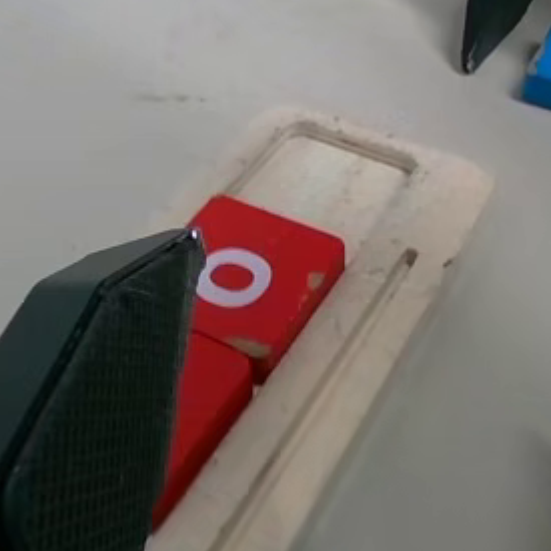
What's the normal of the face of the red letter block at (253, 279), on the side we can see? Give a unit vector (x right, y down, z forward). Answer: (-0.02, -0.66, -0.75)
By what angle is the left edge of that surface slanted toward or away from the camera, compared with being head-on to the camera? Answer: 3 deg away.
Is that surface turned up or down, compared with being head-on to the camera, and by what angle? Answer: 41 deg up.
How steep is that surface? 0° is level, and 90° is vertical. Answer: 1 deg.
